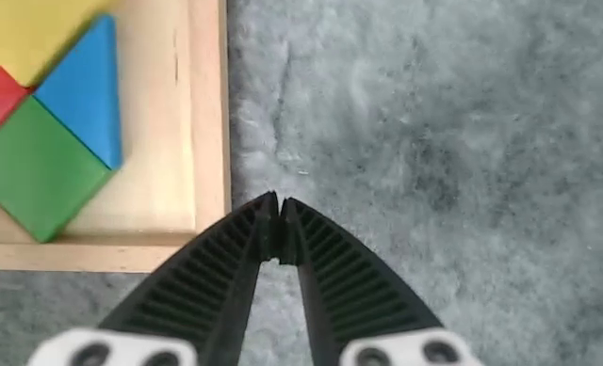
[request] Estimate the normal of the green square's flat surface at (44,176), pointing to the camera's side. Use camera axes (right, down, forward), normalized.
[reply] x=-0.05, y=0.26, z=-0.96
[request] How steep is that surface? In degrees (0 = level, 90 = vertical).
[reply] 0°.
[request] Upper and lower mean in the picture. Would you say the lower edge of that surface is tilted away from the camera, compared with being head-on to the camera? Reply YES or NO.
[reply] YES
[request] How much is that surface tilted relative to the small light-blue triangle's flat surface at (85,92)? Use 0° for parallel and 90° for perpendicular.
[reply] 1°.
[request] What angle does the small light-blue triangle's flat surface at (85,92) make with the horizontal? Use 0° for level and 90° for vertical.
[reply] 1°.
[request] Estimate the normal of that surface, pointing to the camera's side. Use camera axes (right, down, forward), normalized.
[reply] x=-0.05, y=0.24, z=-0.97
